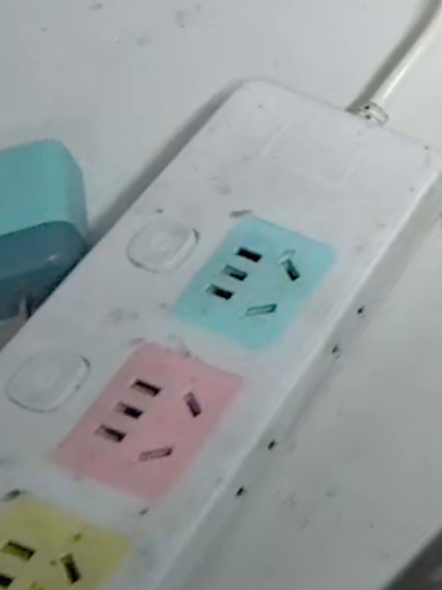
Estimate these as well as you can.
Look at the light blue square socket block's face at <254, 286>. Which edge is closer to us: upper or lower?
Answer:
lower
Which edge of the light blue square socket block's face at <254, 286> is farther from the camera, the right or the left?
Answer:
left
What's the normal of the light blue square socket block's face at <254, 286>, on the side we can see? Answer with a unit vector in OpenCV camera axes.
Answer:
(-0.25, -0.39, -0.89)
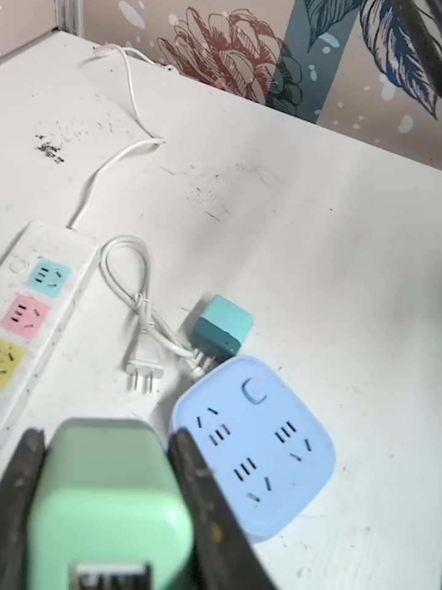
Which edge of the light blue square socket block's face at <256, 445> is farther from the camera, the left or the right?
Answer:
right
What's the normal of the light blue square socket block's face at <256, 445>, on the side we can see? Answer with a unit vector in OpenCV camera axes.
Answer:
(0.22, -0.57, -0.79)
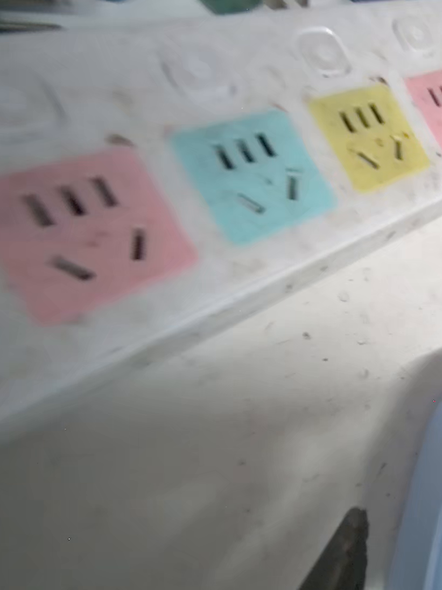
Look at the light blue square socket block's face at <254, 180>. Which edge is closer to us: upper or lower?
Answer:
lower
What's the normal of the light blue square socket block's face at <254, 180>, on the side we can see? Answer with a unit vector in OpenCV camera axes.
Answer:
(-0.04, -0.26, -0.96)
